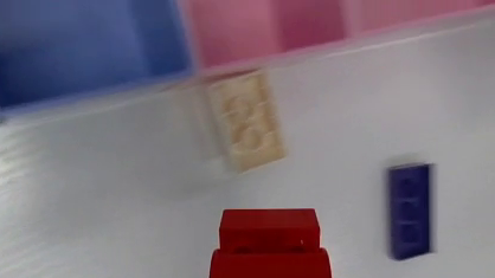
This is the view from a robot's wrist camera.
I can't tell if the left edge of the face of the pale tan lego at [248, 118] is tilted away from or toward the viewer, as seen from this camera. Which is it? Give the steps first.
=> Normal (right, down, forward): x=0.34, y=-0.01, z=-0.94
Result: toward
